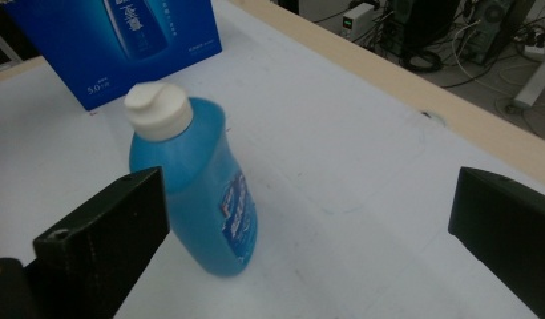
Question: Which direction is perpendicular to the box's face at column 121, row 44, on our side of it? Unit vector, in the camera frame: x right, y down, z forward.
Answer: x=0.57, y=0.62, z=-0.55

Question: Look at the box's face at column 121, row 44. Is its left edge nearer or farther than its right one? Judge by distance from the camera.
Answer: nearer

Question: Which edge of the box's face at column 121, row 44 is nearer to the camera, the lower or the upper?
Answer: upper

